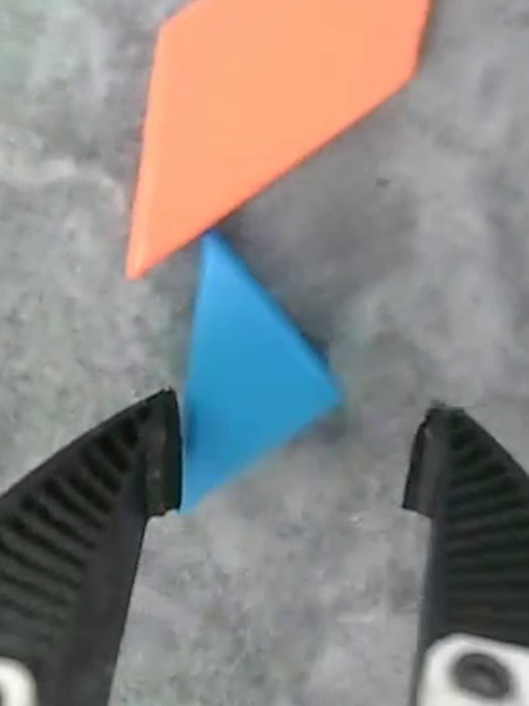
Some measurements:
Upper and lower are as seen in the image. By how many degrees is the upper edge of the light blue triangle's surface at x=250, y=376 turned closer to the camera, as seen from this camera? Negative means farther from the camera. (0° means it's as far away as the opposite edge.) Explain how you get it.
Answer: Normal (right, down, forward): x=-0.03, y=0.40, z=-0.92
Result: 25
